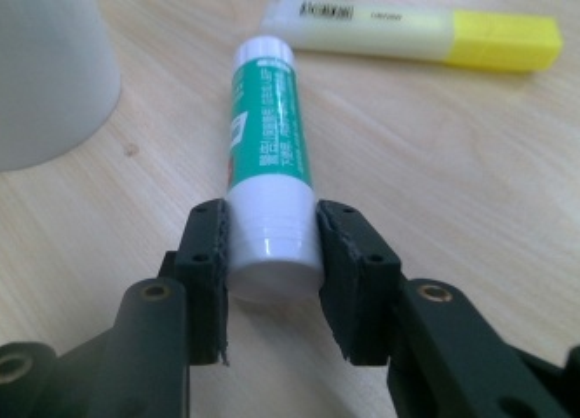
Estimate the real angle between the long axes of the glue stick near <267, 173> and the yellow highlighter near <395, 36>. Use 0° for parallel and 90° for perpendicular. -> 78°
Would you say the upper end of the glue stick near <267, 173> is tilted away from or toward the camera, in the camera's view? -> Away from the camera
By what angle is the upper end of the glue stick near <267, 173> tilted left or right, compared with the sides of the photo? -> Left by 4°
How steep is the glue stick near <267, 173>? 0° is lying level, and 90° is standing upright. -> 2°
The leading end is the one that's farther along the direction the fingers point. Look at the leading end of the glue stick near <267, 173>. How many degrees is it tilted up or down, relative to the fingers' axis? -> Up by 38°
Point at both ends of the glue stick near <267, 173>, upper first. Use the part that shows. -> <258, 37> and <276, 302>
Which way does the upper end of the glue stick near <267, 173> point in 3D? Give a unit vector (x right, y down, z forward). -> [-0.09, -0.83, 0.55]
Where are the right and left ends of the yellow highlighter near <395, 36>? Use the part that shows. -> <563, 42> and <261, 30>
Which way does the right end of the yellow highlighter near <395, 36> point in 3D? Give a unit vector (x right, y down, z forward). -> [0.99, 0.12, -0.03]
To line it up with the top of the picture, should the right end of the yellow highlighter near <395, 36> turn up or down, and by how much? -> Turn it up by 2°
